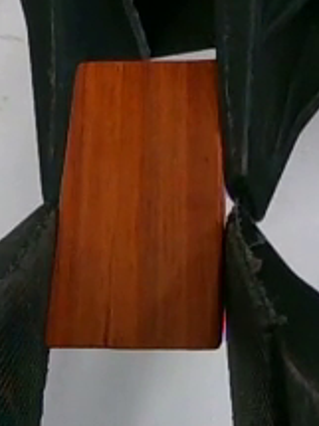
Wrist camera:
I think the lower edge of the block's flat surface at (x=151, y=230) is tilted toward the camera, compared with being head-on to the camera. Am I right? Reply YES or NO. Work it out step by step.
Normal (right, down, forward): [-0.07, -0.43, -0.90]
Result: YES
